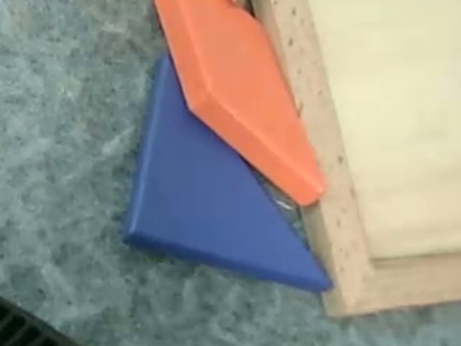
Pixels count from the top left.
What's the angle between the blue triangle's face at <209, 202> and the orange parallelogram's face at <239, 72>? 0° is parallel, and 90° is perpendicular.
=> 20 deg
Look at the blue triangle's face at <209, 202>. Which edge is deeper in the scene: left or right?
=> right
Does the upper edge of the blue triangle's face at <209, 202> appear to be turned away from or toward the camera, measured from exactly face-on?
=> away
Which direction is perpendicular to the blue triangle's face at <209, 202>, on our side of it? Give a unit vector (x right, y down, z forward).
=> x=0.47, y=-0.27, z=-0.84
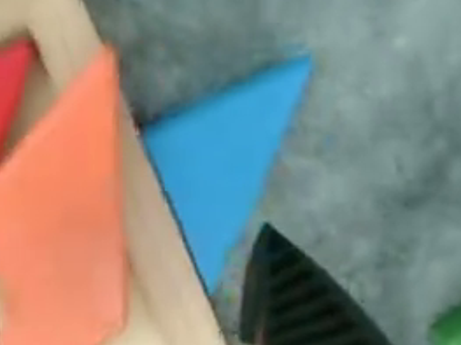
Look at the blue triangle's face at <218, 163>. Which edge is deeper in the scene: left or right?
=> right
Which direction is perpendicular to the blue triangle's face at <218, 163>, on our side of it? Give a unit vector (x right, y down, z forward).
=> x=0.21, y=0.37, z=-0.90
